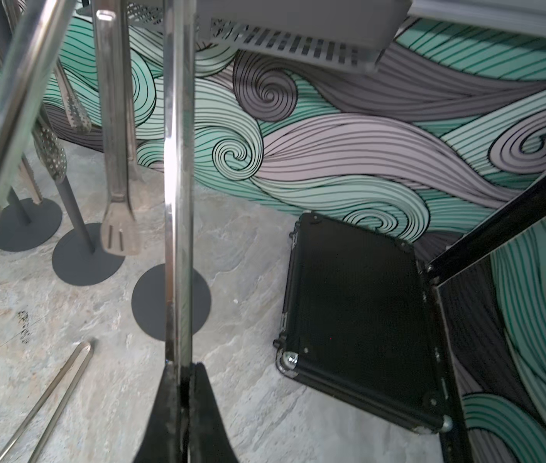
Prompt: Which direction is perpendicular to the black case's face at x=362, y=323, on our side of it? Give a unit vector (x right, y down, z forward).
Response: [0.31, -0.62, -0.72]

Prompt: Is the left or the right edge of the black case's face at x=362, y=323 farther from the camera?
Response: The right edge

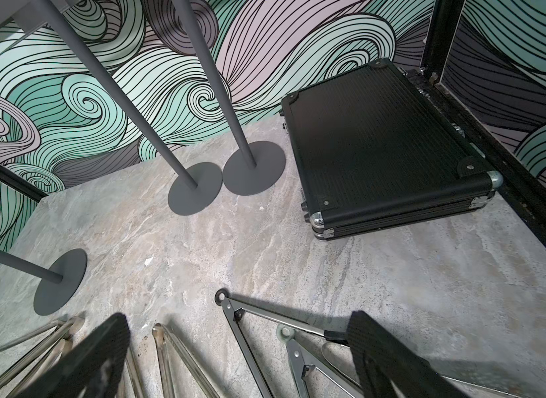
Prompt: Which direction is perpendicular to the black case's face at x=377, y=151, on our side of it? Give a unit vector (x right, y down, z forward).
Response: [-0.23, -0.56, -0.80]

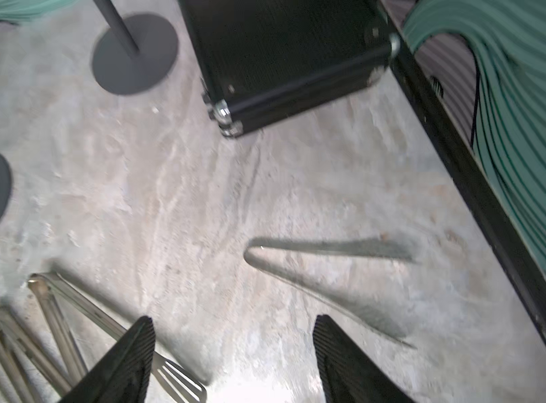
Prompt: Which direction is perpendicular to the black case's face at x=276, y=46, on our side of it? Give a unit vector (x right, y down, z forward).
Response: [0.08, -0.23, -0.97]

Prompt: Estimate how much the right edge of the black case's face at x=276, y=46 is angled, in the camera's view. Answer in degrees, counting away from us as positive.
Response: 4

